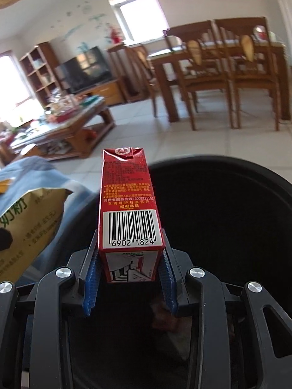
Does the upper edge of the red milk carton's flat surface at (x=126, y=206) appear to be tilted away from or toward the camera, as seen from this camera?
away
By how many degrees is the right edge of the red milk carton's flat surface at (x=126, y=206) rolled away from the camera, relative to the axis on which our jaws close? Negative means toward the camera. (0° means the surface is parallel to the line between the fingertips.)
-1
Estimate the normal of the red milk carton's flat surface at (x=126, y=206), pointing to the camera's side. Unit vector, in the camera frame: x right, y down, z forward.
(0.06, -0.70, -0.72)
